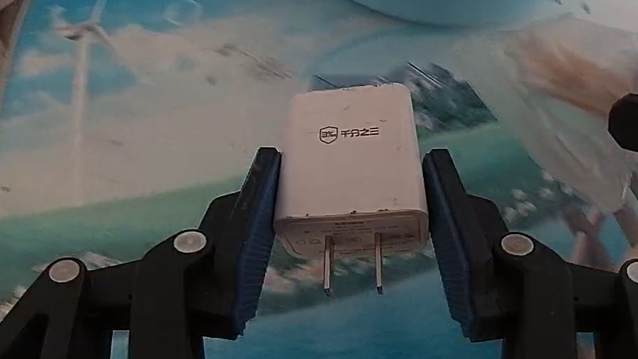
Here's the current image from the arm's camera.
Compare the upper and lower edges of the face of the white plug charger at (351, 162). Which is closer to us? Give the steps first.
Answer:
Normal (right, down, forward): x=-0.15, y=-0.48, z=-0.87
Result: Lower.
